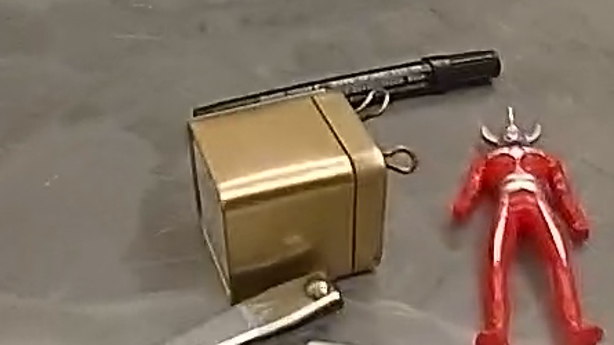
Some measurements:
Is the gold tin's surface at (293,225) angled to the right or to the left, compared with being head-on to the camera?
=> to the right
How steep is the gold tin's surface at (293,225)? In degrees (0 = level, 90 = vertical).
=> 88°
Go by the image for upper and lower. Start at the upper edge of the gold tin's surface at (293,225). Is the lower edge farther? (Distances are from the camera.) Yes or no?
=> yes
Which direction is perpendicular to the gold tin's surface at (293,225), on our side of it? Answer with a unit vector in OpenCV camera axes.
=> x=0.27, y=0.57, z=-0.78
